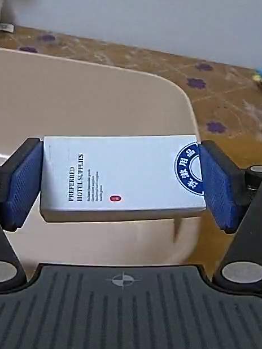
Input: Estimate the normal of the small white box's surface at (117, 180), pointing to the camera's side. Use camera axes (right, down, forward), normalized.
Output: [0.06, -0.33, -0.94]
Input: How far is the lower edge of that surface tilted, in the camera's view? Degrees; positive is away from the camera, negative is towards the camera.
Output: -19
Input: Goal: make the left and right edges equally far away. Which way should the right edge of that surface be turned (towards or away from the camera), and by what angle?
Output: turn it 2 degrees towards the camera
